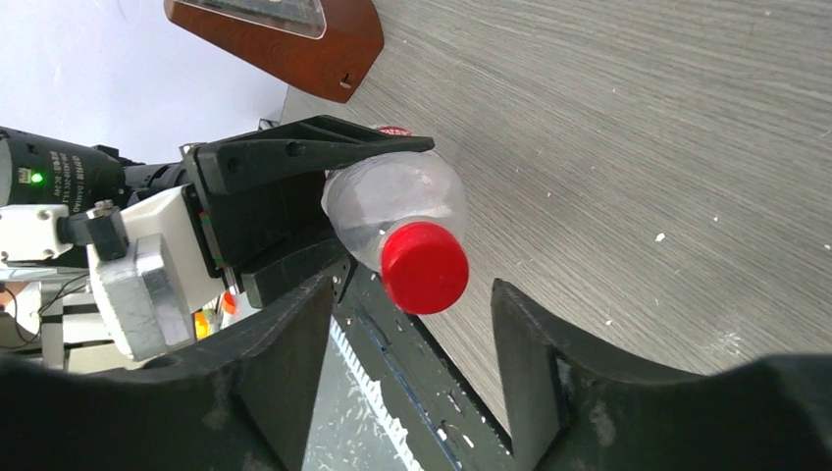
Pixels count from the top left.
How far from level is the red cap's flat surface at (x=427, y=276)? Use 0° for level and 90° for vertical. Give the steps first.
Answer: Normal (right, down, forward): x=0.03, y=0.30, z=-0.95
Up: x=-0.78, y=0.00, z=-0.63
Result: 55 degrees.
